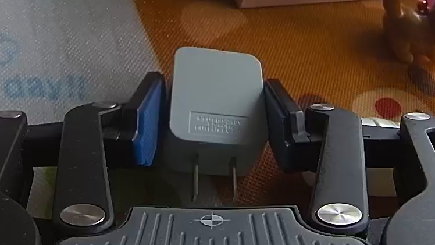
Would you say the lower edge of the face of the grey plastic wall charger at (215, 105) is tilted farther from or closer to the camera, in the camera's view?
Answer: closer to the camera
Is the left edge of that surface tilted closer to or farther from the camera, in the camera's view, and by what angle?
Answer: 7 deg closer to the camera
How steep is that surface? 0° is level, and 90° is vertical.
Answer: 9 deg
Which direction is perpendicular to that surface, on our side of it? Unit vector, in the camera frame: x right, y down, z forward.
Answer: x=0.10, y=-0.60, z=-0.79
